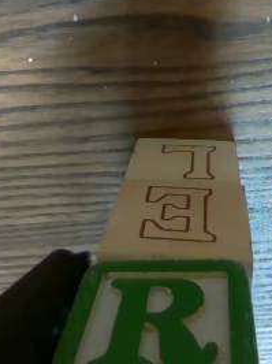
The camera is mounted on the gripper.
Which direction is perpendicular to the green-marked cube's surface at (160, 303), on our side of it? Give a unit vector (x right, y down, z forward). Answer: (-0.09, -0.83, -0.54)
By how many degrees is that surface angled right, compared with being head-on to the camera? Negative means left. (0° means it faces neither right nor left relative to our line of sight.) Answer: -5
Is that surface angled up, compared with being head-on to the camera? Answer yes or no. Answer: yes
